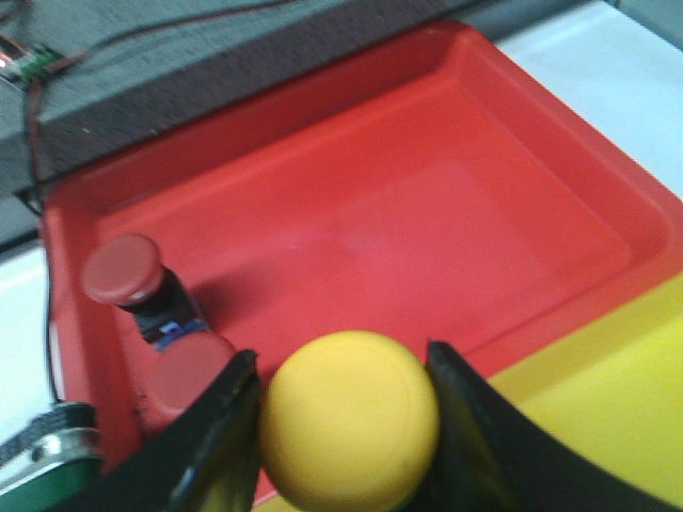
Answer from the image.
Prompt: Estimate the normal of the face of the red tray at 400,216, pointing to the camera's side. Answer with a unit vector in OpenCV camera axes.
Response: x=-0.16, y=-0.55, z=-0.82

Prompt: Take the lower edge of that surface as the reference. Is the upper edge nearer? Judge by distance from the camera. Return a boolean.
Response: False

